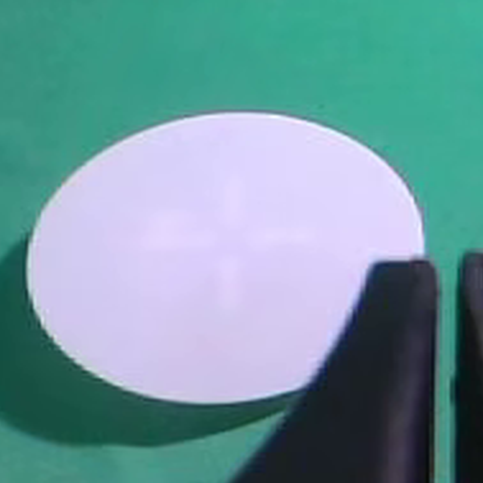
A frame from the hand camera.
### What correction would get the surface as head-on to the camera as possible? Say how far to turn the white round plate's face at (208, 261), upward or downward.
Turn it downward by 44°

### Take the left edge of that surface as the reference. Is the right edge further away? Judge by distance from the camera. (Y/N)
N

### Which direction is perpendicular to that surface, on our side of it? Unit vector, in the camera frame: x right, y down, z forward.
(-0.10, -0.70, -0.71)

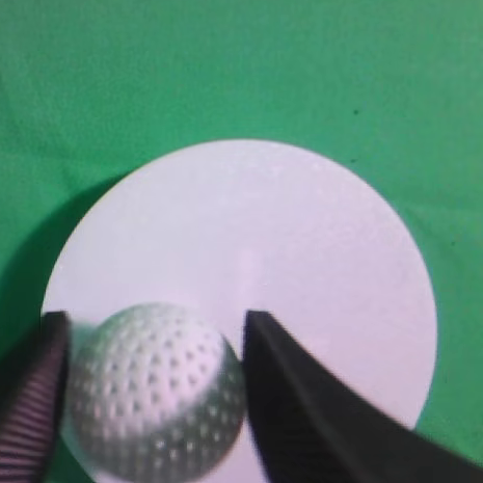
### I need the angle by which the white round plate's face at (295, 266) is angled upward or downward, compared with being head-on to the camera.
Downward by 8°

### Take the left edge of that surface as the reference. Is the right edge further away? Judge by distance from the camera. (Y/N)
Y

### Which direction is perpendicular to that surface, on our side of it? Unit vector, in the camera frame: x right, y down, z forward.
(0.13, 0.09, -0.99)

